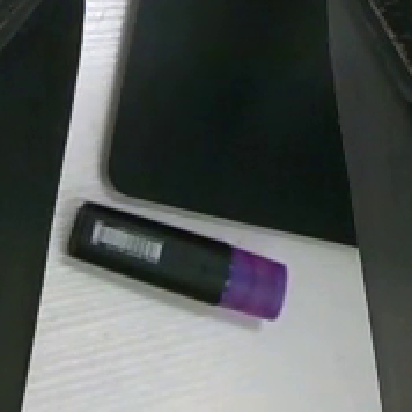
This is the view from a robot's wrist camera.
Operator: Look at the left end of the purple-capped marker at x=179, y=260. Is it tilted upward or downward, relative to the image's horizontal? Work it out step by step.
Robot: Ends: left x=74, y=225; right x=285, y=294
Result: upward
